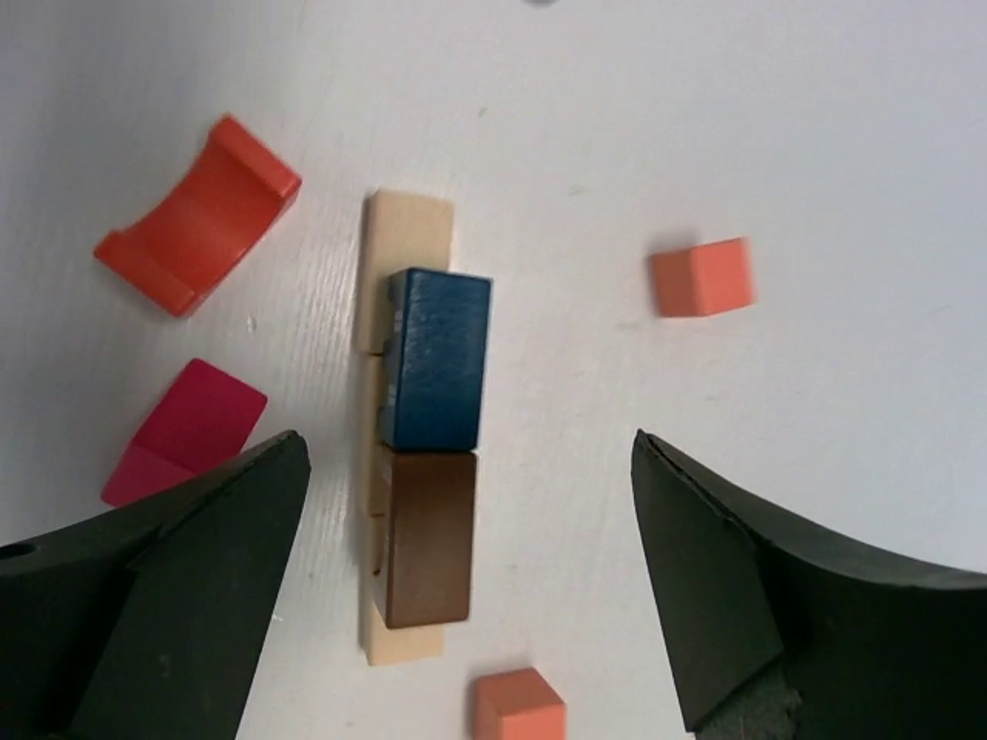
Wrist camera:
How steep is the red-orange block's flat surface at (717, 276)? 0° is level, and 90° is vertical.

1 degree

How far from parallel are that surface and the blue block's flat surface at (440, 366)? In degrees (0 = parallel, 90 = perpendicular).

1 degree

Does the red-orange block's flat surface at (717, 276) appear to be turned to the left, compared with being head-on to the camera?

No

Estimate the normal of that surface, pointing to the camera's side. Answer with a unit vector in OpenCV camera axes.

x=0.34, y=0.06, z=-0.94

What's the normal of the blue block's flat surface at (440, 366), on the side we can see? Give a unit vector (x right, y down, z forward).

x=0.36, y=0.06, z=-0.93

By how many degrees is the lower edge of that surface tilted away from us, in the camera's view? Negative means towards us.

3

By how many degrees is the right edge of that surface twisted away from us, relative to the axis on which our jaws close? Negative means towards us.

21

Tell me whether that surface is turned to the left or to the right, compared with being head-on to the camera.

Right

